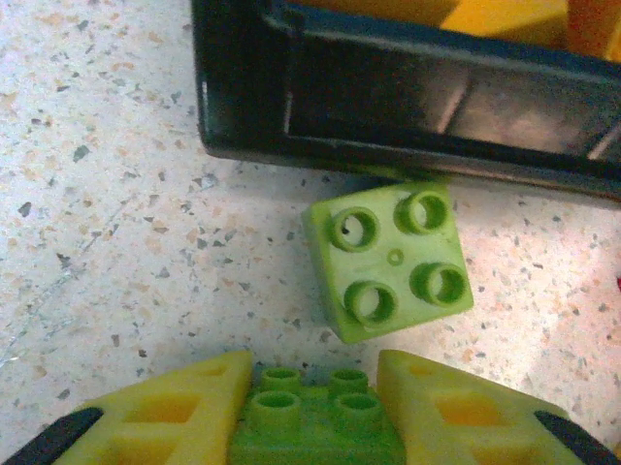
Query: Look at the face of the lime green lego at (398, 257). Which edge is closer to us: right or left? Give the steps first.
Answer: Normal (right, down, forward): [0.12, -0.03, -0.99]
Result: left
